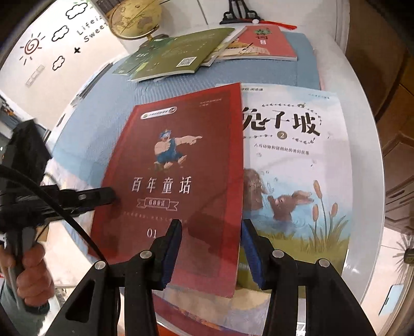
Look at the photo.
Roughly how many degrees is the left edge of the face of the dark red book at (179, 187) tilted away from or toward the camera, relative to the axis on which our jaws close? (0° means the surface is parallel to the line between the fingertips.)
16° away
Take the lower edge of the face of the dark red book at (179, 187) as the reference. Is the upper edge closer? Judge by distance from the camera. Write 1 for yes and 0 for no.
0
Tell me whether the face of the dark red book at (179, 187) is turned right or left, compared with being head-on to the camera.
left
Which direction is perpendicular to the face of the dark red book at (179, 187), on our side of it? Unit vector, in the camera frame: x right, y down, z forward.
[-0.28, -0.42, -0.86]
